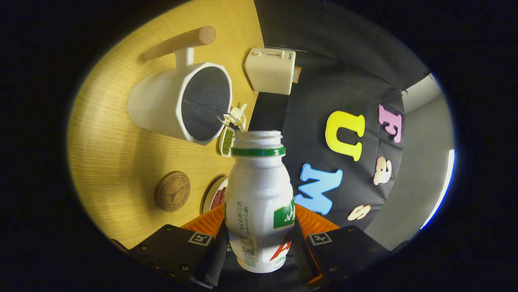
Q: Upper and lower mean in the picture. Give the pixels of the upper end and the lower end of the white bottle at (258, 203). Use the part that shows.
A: (257, 131) and (261, 272)
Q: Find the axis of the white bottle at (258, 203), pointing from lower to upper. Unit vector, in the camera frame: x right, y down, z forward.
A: x=-0.02, y=-1.00, z=0.07
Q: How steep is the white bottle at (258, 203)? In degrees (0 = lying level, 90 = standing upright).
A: 13 deg
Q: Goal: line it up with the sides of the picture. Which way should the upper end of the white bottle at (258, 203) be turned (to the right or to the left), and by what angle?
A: turn it to the right by 2 deg
